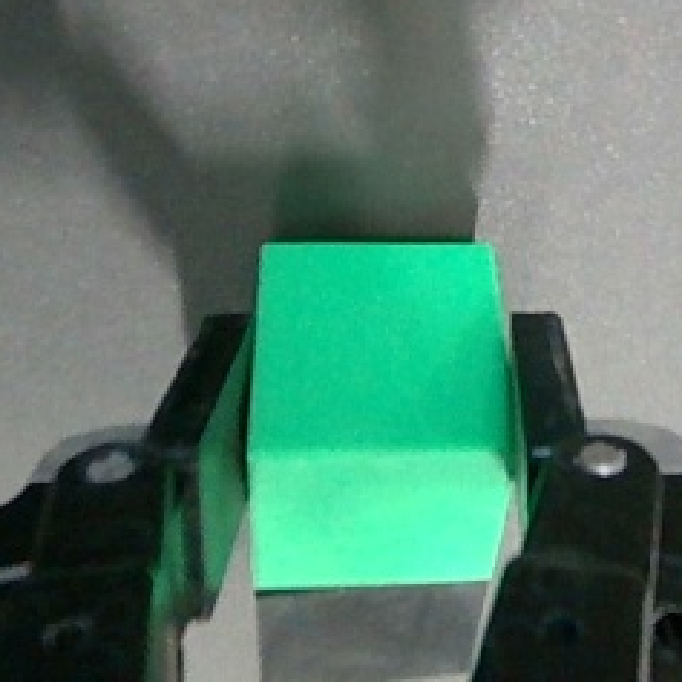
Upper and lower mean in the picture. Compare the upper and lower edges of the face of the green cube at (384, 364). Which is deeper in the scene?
Upper
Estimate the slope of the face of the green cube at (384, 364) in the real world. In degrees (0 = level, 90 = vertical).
87°
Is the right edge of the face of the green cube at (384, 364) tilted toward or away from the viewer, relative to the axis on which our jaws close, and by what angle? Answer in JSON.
{"direction": "away", "degrees": 4}
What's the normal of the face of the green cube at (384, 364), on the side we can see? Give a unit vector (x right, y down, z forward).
(-0.01, -0.67, -0.74)
